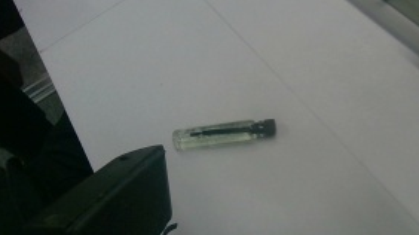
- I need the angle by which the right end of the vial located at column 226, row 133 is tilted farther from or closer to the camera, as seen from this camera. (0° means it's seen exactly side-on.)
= 19° closer
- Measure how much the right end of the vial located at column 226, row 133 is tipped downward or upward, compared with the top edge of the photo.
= 8° up
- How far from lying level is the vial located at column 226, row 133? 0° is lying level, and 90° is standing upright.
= 1°
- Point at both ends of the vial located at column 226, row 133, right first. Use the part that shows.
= column 276, row 127 and column 172, row 141
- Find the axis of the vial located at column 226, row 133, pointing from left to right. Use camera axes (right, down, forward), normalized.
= x=0.92, y=-0.15, z=-0.35
